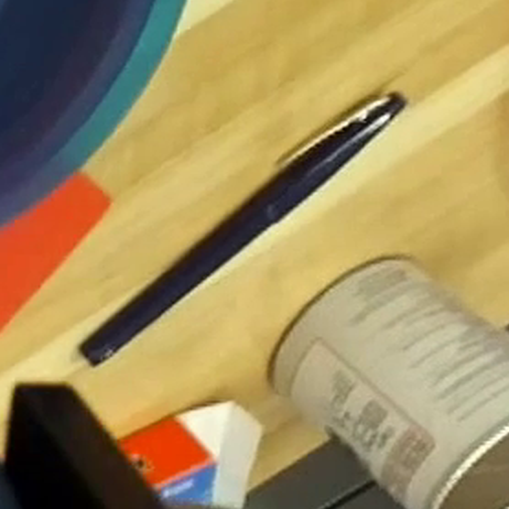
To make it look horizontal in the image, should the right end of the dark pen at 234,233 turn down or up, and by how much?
turn it down by 40 degrees
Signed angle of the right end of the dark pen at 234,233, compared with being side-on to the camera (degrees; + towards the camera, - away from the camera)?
-7
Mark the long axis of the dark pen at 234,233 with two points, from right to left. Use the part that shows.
402,93 and 82,360
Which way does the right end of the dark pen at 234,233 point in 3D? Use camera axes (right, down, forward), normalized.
[0.73, -0.67, 0.12]
